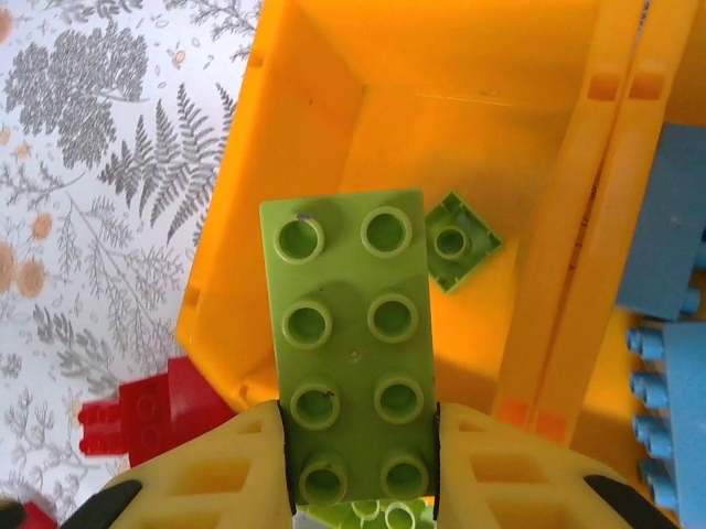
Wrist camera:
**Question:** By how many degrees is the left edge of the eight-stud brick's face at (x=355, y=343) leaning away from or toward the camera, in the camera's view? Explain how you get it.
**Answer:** Normal (right, down, forward): x=-0.04, y=0.07, z=-1.00
Result: Away from the camera by 2 degrees.

